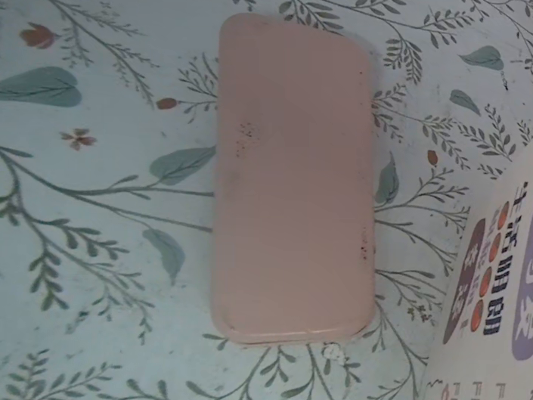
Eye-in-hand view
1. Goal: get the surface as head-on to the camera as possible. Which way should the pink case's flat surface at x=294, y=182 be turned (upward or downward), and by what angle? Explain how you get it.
Normal (right, down, forward): x=-0.03, y=-0.28, z=-0.96
Result: turn it 18° downward
